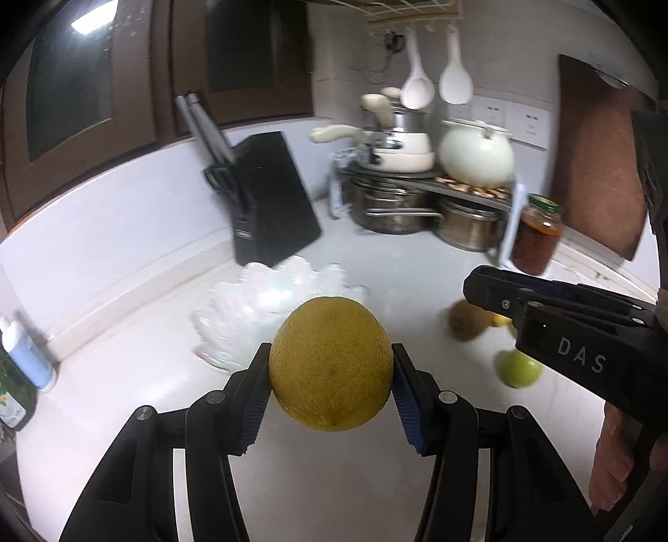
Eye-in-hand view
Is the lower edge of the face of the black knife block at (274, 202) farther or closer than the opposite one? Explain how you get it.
Normal (right, down, forward): (0.78, 0.34, -0.53)
Result: farther
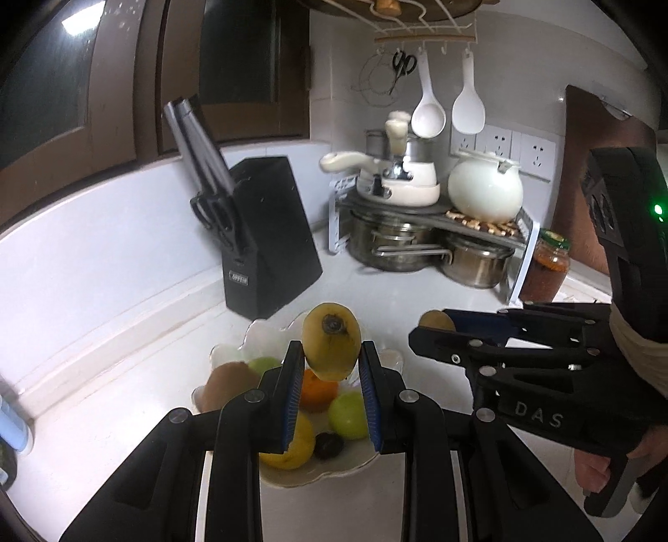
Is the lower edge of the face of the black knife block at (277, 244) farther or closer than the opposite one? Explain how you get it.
Normal (right, down, forward): (0.84, 0.28, -0.46)
Result: farther
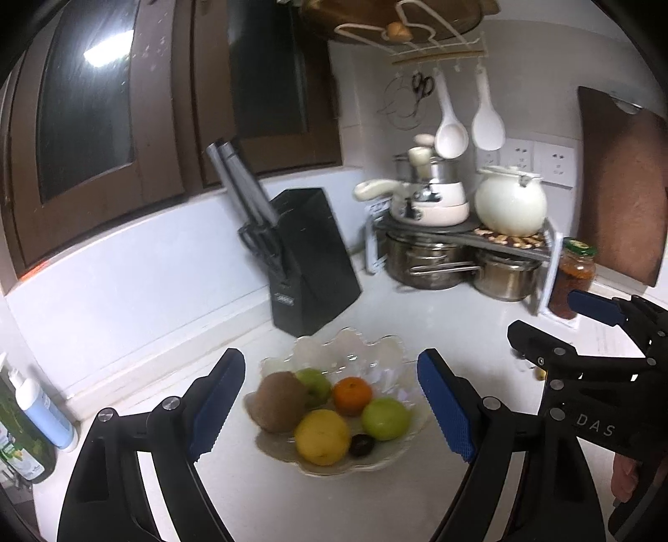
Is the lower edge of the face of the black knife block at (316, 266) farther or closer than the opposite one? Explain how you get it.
Normal (right, down, forward): (0.76, 0.21, -0.62)
Result: farther
